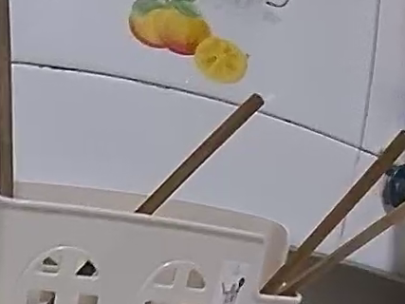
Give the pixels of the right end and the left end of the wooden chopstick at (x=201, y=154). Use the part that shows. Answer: (x=260, y=96) and (x=141, y=215)
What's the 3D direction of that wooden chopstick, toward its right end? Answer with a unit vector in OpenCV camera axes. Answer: x=0.69, y=-0.72, z=-0.05
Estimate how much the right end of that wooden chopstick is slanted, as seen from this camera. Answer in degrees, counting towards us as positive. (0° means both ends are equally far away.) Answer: 3
